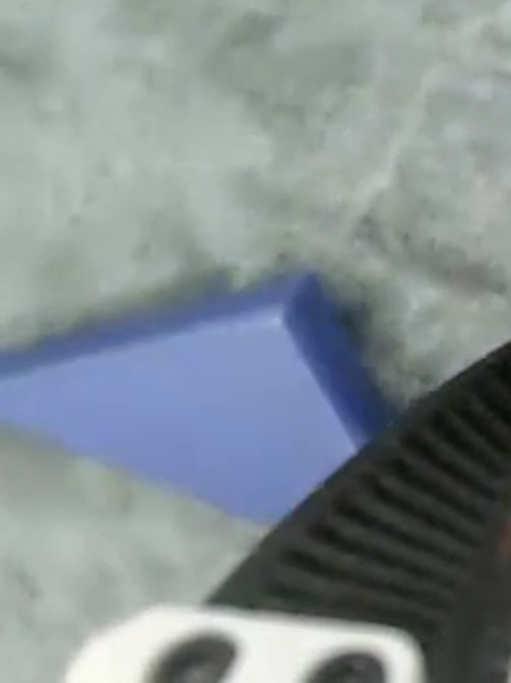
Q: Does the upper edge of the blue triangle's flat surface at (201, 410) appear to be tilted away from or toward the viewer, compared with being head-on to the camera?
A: Toward the viewer
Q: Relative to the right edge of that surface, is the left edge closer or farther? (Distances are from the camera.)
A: Farther
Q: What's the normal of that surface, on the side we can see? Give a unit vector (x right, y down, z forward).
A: x=-0.35, y=0.51, z=-0.78
